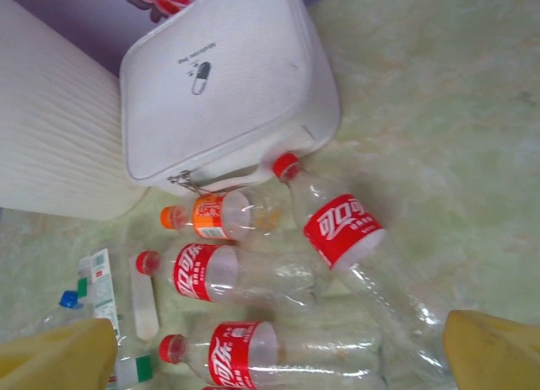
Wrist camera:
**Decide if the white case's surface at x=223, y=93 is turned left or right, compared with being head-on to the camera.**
Left

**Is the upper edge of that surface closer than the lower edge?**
No

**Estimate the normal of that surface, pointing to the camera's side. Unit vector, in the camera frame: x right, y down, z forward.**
x=-0.46, y=-0.25, z=-0.85

